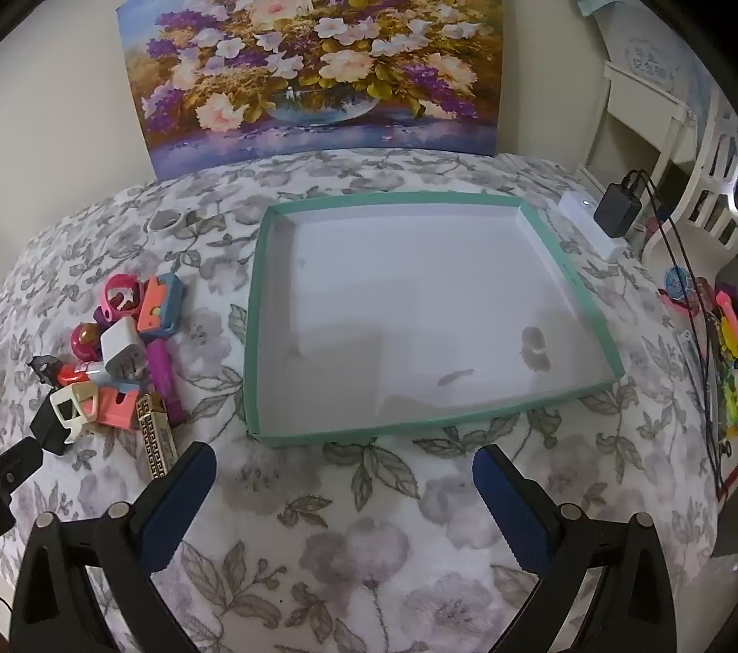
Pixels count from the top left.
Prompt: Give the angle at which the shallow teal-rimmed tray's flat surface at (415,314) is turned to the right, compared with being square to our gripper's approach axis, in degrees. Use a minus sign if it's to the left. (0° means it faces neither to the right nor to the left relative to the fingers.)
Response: -5

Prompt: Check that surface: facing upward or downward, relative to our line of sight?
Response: up

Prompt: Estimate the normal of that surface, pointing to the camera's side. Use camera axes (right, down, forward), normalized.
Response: x=0.02, y=-0.55, z=-0.84

